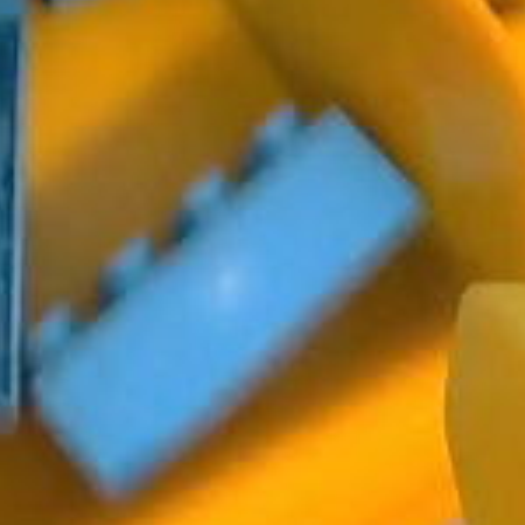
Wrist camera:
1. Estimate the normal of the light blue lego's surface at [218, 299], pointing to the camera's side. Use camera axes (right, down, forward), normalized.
(0.13, -0.20, -0.97)
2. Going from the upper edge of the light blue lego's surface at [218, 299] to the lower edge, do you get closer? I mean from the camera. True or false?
true
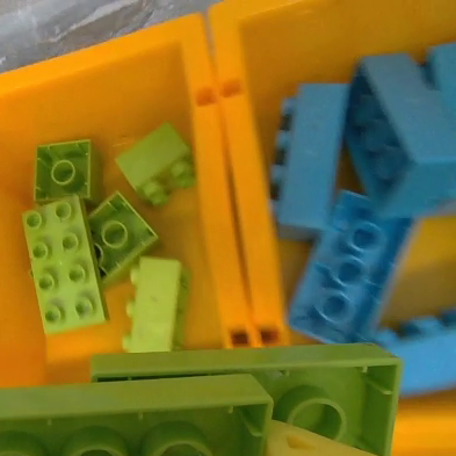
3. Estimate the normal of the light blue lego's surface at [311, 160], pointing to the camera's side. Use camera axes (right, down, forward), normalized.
(0.01, -0.22, -0.98)
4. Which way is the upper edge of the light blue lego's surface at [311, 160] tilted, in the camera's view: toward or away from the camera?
away
